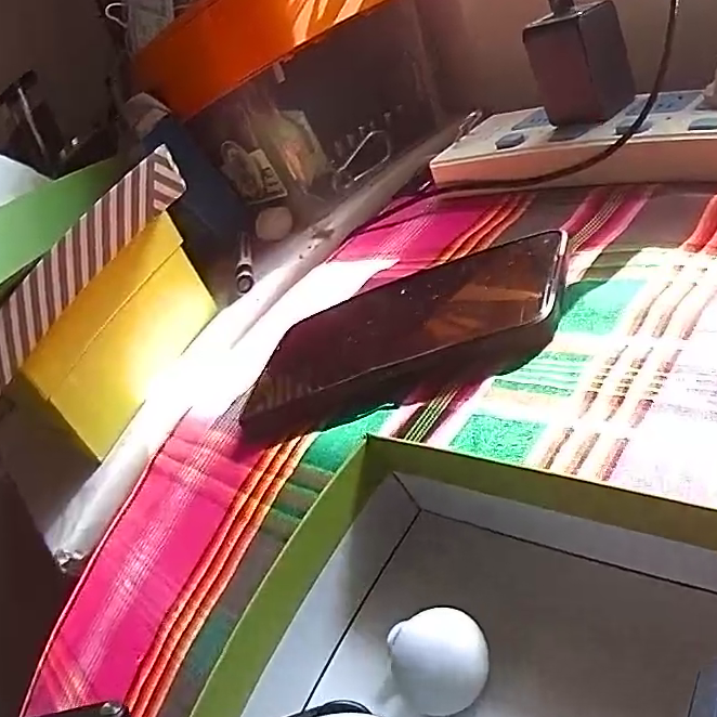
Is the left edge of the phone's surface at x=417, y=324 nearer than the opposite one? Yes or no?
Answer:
No
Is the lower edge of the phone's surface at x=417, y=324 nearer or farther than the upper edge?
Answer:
Nearer
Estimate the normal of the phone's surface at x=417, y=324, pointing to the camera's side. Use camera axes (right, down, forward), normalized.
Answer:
x=-0.53, y=-0.73, z=-0.44
